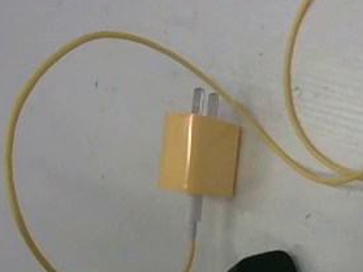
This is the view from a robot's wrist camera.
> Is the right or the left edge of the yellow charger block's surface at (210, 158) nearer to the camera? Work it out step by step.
Normal (right, down, forward): [0.59, 0.09, -0.80]
Result: The left edge.
